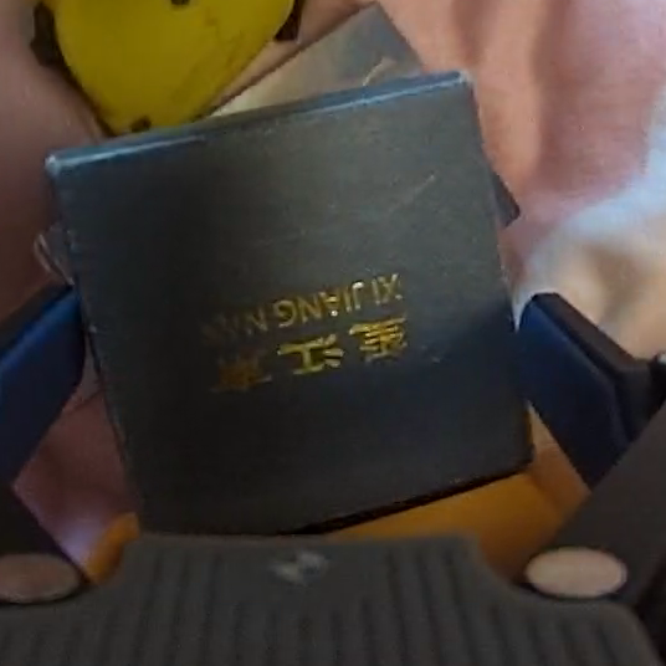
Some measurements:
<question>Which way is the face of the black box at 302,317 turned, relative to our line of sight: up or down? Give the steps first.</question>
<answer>Normal (right, down, forward): [0.22, 0.20, -0.95]
Result: down</answer>
